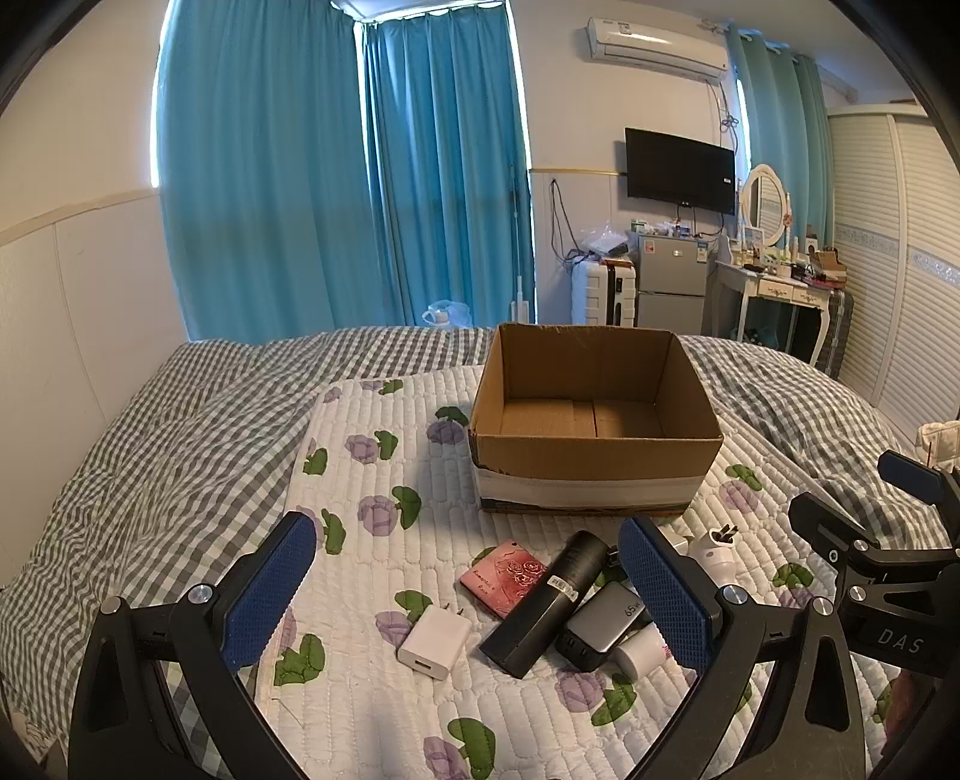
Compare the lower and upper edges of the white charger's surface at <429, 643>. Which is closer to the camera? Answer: lower
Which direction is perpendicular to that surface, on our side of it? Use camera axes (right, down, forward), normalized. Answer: [0.17, -0.93, -0.32]
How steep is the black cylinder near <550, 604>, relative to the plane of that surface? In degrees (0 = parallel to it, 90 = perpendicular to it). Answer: 17°
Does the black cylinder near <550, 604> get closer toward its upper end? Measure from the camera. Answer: no
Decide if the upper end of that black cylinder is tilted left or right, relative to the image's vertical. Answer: right
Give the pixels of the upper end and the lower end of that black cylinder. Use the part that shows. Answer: <597, 536> and <498, 668>
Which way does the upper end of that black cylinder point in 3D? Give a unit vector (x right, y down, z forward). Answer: [0.62, -0.43, 0.66]
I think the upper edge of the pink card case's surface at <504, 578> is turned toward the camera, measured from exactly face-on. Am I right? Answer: no
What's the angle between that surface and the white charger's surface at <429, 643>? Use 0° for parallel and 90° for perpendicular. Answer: 14°
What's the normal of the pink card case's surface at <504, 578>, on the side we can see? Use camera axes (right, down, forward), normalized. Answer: [0.09, -0.84, -0.53]
